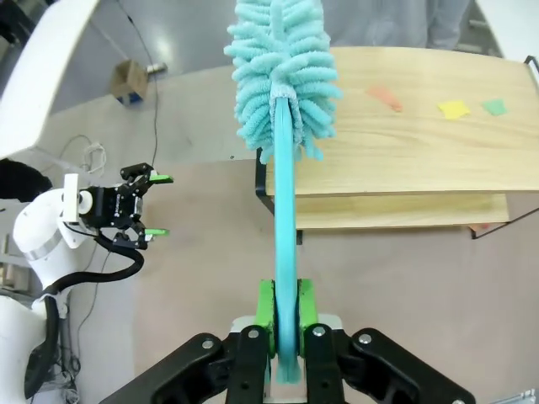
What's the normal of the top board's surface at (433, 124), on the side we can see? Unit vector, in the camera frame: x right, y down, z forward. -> (-0.19, -0.28, -0.94)
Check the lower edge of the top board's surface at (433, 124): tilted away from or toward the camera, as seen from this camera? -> Toward the camera
